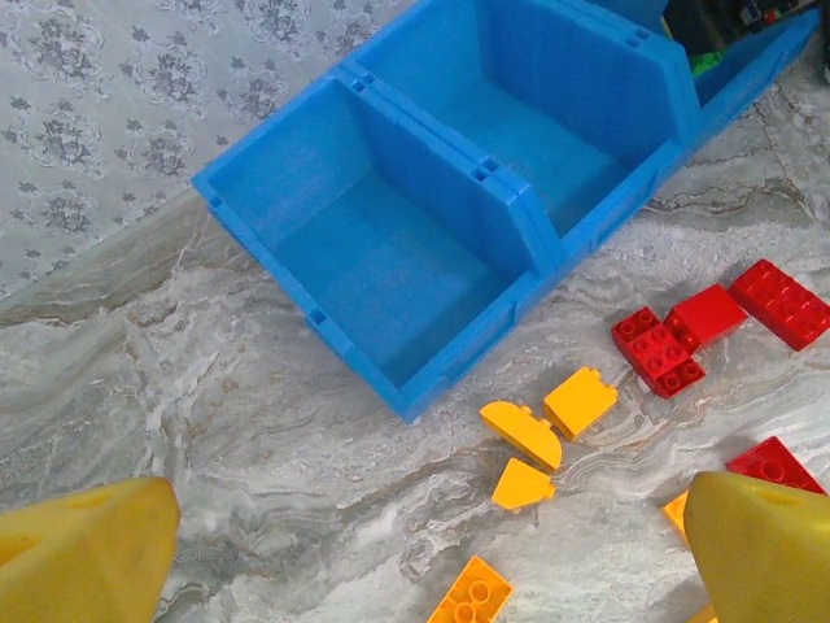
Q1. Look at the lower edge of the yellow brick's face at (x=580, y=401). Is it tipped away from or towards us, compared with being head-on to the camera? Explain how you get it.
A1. Normal (right, down, forward): x=-0.21, y=-0.39, z=-0.90
Result: towards

